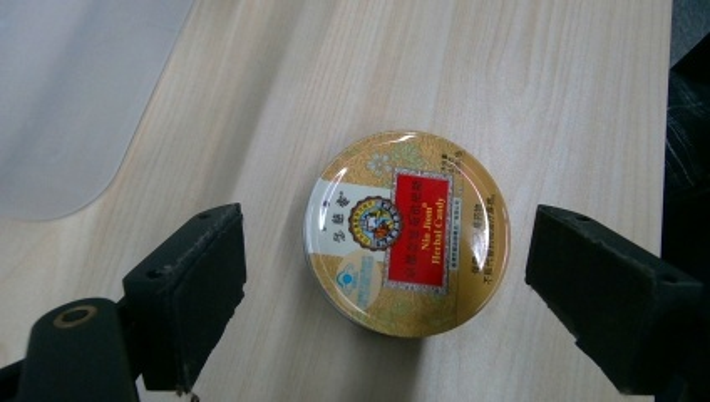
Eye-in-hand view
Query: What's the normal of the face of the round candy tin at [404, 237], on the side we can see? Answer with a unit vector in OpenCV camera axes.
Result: x=0.07, y=-0.21, z=-0.97
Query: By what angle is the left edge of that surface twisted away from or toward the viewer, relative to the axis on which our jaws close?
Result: 4 degrees toward the viewer
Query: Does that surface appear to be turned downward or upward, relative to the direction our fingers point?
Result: upward
